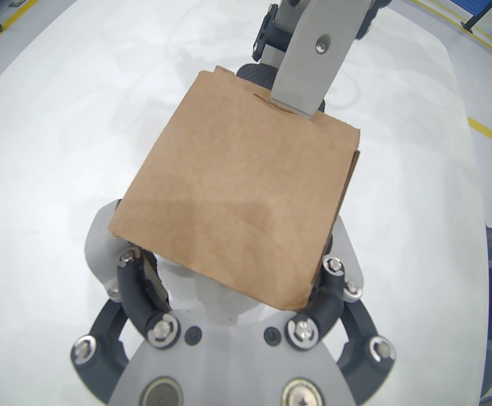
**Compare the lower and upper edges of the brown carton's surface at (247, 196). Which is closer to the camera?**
The lower edge

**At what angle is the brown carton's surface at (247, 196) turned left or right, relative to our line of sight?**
10° right

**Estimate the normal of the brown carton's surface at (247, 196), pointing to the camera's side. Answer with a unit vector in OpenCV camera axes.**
(0.16, -0.22, -0.96)

